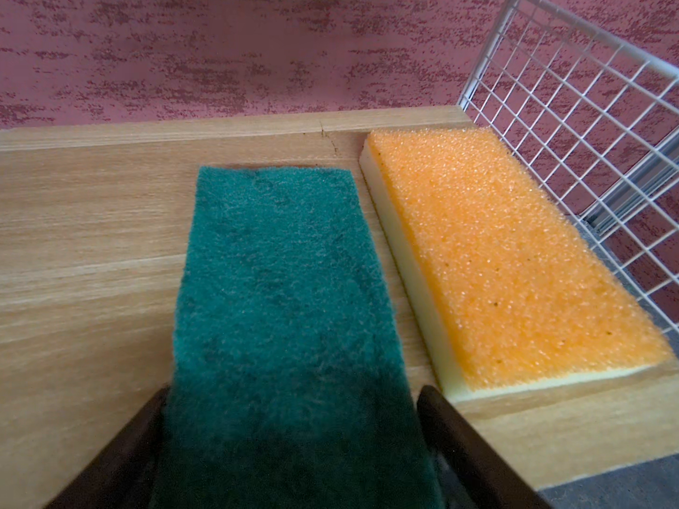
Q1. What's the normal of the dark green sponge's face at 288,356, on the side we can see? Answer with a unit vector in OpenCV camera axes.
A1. (0.16, -0.57, -0.81)

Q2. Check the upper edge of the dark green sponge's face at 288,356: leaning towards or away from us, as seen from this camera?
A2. Away from us

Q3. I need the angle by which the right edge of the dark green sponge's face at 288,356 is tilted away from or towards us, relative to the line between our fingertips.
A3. Away from us by 2°

